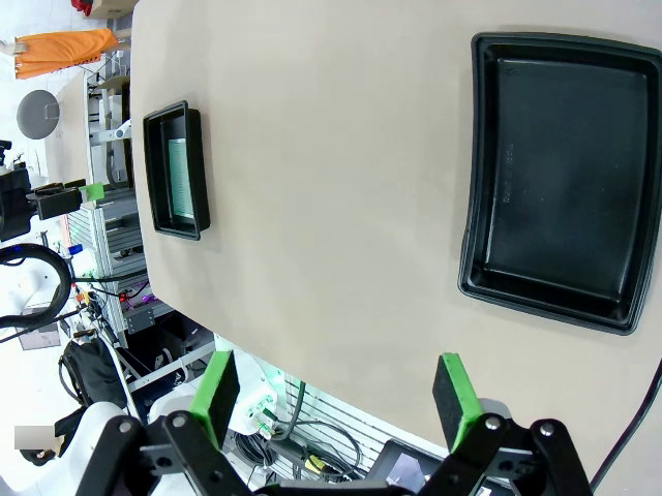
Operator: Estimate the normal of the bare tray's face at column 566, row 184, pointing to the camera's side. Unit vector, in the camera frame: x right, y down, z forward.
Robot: [-0.61, 0.24, -0.76]
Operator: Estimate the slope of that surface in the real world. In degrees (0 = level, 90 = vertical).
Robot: 1°
